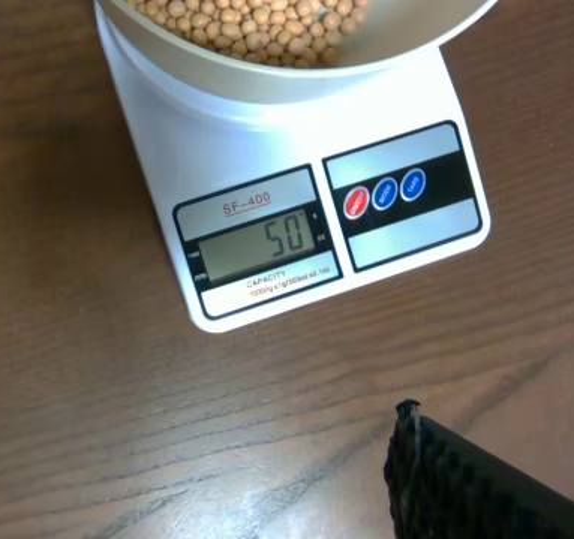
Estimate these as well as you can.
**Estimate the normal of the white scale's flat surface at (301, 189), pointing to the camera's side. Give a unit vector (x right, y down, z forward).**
(0.28, 0.02, -0.96)

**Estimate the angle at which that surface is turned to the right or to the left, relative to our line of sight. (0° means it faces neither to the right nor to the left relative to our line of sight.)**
18° to the right

